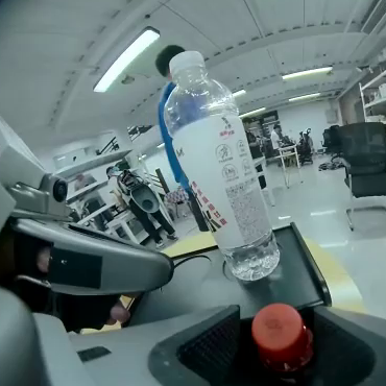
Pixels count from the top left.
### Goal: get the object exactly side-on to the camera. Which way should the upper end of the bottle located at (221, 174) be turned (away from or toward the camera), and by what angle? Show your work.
Ends: upper (185, 51); lower (261, 278)
Axis, lower to upper (right, down, forward): (-0.38, -0.92, -0.09)
Result: turn it away from the camera by 4°

